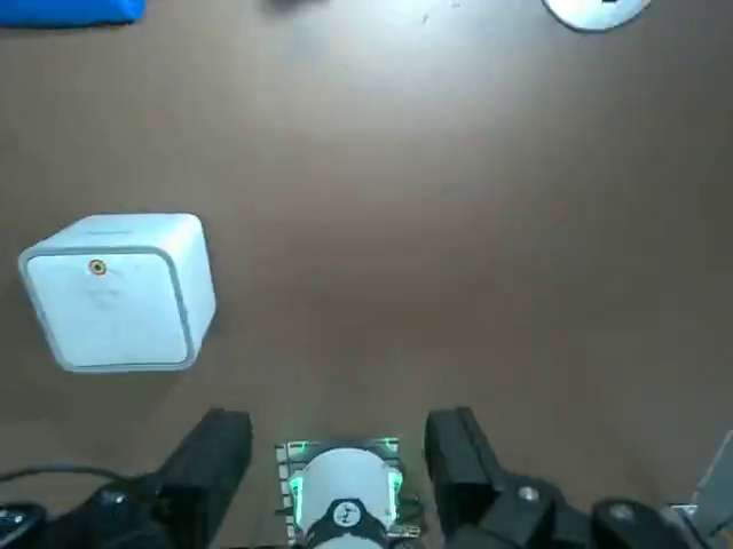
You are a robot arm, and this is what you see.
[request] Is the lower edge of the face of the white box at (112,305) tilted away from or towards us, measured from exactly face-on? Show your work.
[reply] Normal (right, down, forward): [0.07, 0.46, -0.88]
Result: Away
